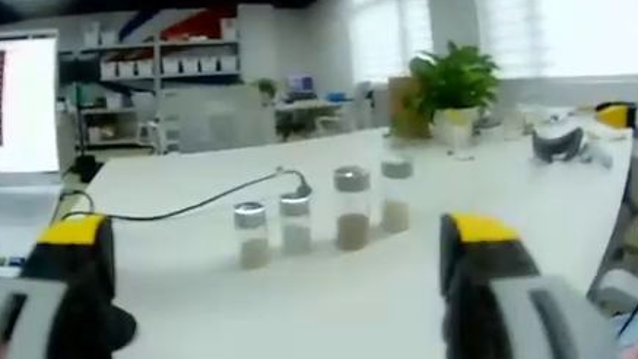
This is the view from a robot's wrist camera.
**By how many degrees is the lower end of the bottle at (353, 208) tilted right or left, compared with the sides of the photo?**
1° right

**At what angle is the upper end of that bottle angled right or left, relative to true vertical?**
2° left

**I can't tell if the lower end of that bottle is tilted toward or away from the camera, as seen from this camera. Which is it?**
Away from the camera

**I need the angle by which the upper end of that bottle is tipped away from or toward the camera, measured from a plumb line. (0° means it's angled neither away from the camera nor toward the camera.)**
0°

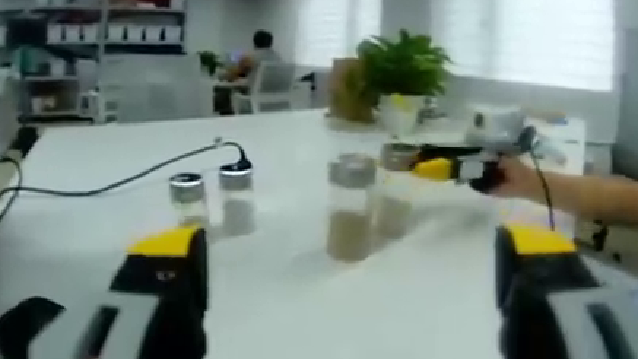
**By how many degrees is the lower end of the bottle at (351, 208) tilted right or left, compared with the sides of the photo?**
3° left

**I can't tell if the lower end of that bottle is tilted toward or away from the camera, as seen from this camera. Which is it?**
Away from the camera

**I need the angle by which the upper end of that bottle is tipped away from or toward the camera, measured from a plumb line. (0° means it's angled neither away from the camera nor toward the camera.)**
1° away from the camera

